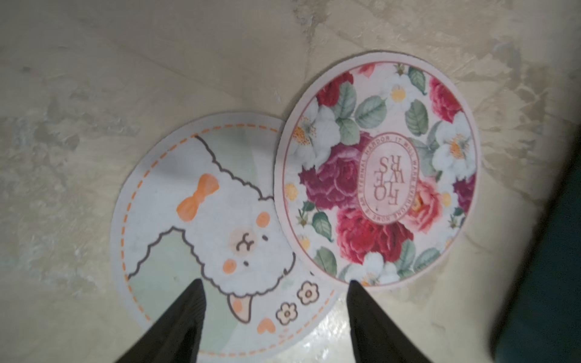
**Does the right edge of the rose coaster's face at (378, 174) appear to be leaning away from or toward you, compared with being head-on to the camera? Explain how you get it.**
Normal (right, down, forward): [0.19, 0.13, -0.97]
Result: away

